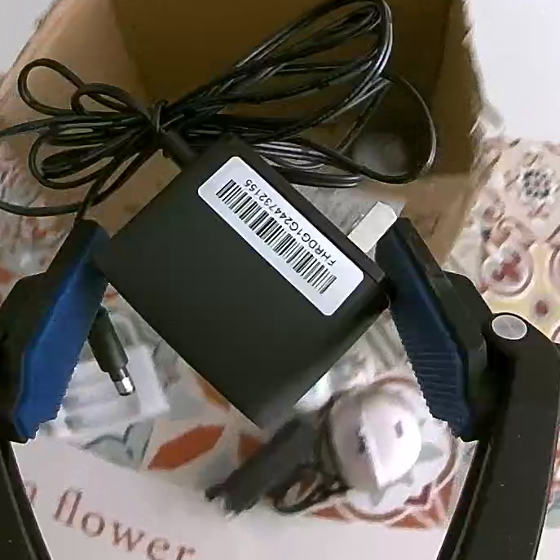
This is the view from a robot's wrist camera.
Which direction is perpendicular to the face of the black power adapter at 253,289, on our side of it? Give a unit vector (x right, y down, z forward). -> [0.07, -0.02, -1.00]
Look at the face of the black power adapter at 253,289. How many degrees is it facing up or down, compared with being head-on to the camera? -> 0 degrees
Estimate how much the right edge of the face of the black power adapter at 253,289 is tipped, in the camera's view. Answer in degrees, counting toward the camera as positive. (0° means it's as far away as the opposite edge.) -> -1
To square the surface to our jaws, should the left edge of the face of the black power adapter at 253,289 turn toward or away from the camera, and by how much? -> 0 degrees
